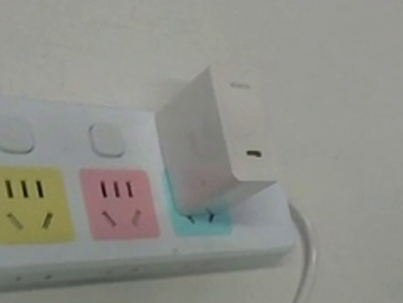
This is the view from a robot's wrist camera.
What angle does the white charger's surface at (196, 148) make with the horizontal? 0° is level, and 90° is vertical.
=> 88 degrees
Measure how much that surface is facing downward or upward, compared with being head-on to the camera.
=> 2 degrees down
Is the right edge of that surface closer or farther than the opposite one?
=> closer
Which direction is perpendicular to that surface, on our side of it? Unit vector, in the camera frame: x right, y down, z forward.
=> x=-0.84, y=0.02, z=-0.55
